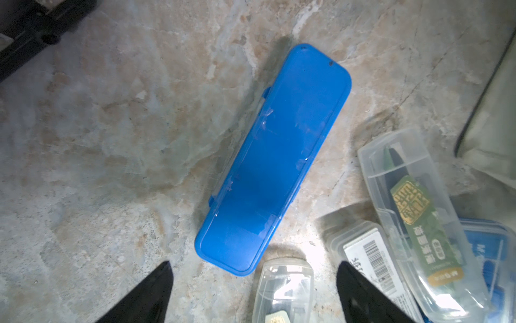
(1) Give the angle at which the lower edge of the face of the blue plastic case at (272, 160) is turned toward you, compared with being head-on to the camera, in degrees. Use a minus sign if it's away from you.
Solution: -6
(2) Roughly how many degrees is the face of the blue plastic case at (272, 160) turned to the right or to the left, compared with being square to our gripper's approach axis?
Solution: to the right by 3 degrees
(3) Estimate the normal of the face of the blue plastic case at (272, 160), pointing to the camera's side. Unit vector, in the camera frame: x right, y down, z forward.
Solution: x=0.07, y=0.10, z=-0.99
